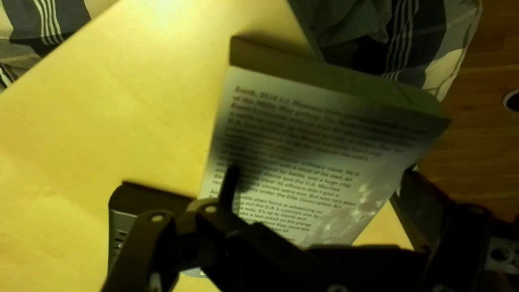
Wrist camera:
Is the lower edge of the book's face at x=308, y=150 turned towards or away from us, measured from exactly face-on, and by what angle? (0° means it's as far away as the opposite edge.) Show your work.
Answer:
Normal (right, down, forward): (-0.02, 0.61, -0.79)
Result: 39 degrees away from us.
